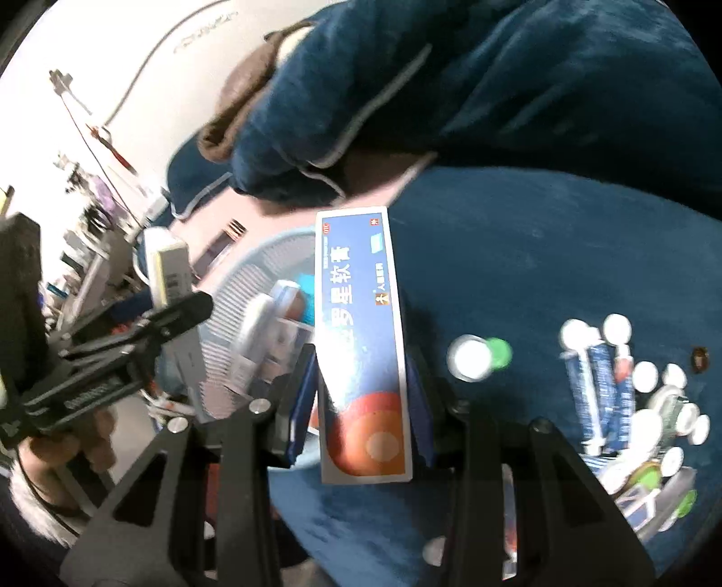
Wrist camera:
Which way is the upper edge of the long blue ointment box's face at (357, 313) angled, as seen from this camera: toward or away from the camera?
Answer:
away
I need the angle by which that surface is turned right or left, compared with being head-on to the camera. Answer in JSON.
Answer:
{"direction": "left", "degrees": 4}
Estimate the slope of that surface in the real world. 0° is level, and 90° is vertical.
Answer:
22°
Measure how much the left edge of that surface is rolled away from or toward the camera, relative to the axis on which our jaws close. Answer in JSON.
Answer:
{"direction": "away", "degrees": 3}
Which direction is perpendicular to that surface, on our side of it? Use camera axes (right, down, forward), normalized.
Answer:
x=-0.05, y=-0.36, z=-0.93
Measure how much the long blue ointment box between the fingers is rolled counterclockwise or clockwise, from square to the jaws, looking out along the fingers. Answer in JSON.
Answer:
{"direction": "counterclockwise", "degrees": 3}
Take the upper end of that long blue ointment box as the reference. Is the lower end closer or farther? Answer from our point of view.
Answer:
closer
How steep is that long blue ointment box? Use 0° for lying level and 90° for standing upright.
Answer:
12°
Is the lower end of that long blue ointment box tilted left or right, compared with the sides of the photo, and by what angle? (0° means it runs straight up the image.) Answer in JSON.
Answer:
{"direction": "right", "degrees": 3}
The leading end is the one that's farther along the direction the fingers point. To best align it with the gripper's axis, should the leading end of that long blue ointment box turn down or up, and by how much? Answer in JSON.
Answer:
{"turn": "down", "degrees": 55}
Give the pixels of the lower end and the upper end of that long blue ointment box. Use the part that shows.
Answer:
(366, 485) and (353, 207)
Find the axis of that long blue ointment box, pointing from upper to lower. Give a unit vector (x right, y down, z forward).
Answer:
x=0.05, y=0.94, z=-0.35
